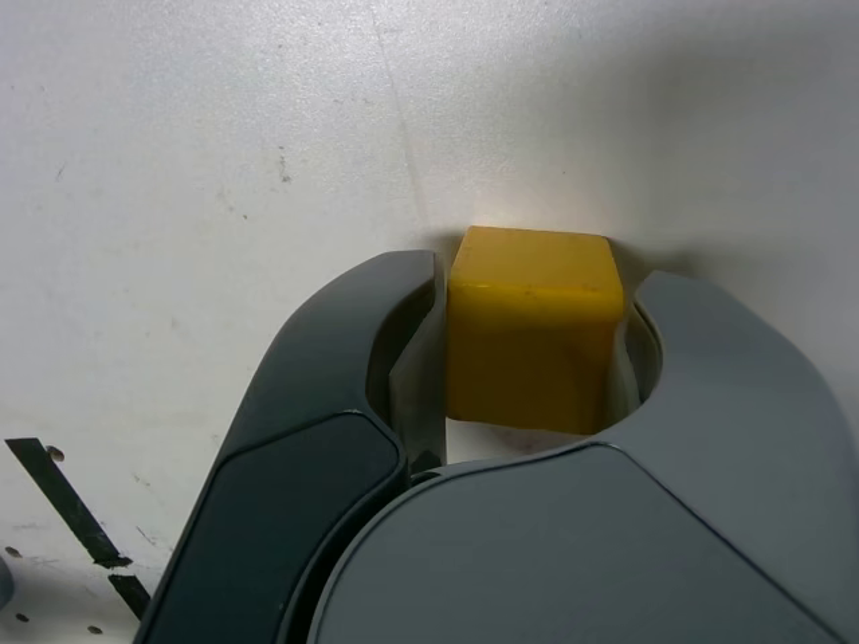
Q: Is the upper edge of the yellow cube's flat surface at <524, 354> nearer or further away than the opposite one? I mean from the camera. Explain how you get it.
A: Normal (right, down, forward): [-0.21, 0.35, -0.91]
Result: nearer
